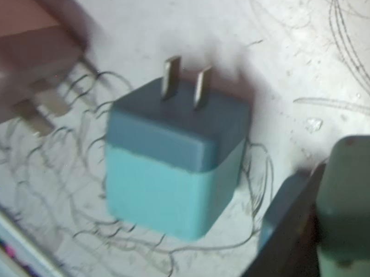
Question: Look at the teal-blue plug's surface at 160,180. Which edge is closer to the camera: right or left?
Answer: Right

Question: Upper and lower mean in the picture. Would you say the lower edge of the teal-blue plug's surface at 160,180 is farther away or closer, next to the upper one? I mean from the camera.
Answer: Farther away

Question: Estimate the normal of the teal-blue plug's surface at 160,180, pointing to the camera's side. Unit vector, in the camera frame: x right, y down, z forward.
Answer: [-0.58, 0.48, -0.66]

